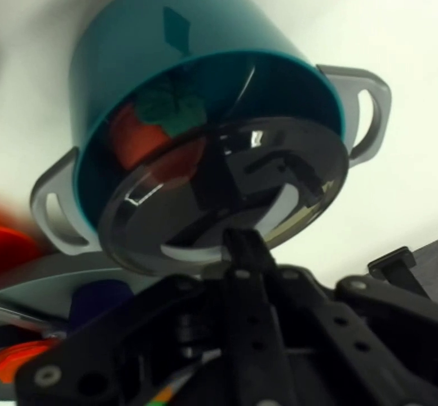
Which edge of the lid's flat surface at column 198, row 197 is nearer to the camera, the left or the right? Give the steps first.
Normal (right, down, forward): x=0.27, y=0.69, z=-0.67
Result: Left.
